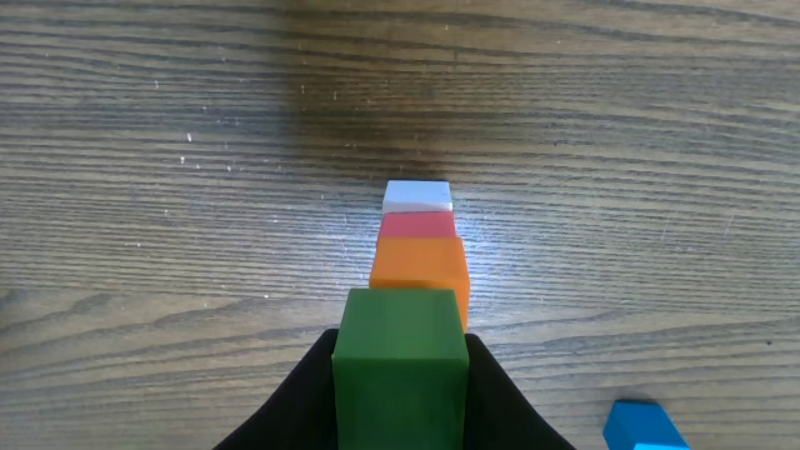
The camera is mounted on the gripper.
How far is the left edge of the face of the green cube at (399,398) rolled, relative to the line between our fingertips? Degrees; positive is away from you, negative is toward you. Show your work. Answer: Normal (right, down, forward): x=-0.02, y=0.21, z=-0.98
Line between the fingertips: x=1.00, y=0.02, z=0.00
Result: 0
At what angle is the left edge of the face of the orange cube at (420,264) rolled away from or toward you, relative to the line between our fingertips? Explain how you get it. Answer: Normal (right, down, forward): x=-0.02, y=-0.88, z=-0.47
Line between the fingertips: x=1.00, y=0.02, z=0.00
Result: away from me by 2°
